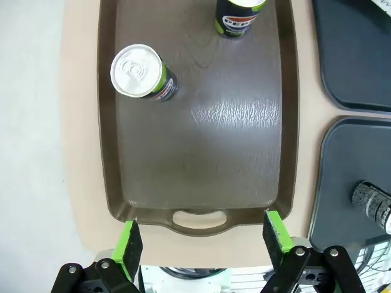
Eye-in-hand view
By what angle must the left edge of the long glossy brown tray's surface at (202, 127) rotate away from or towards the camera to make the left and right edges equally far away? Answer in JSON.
{"turn": "towards", "degrees": 1}

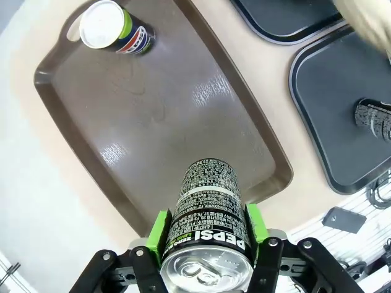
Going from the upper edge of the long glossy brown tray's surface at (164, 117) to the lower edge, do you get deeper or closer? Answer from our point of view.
Deeper

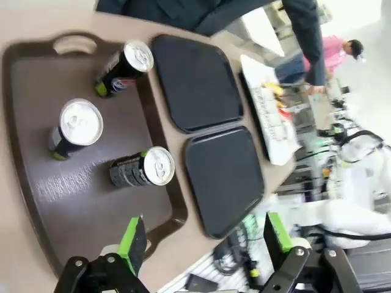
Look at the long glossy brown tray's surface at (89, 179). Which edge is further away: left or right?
The right edge

